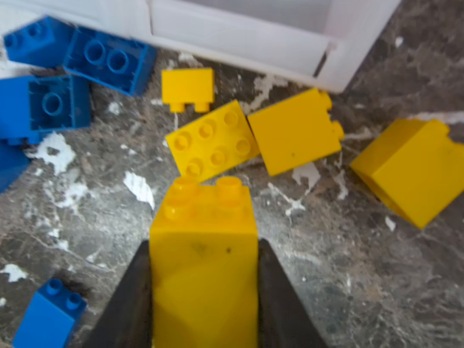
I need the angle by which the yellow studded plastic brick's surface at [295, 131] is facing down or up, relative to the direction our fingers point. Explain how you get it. Normal (right, down, forward): [-0.06, 0.21, -0.98]
Fingers: [-0.10, -0.66, 0.74]
Result: 29 degrees up.
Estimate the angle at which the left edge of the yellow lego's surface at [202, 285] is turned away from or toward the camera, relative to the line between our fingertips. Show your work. Normal (right, down, forward): [0.04, 0.25, -0.97]
Line between the fingertips: [0.99, -0.02, 0.11]
Result: 4 degrees away from the camera.
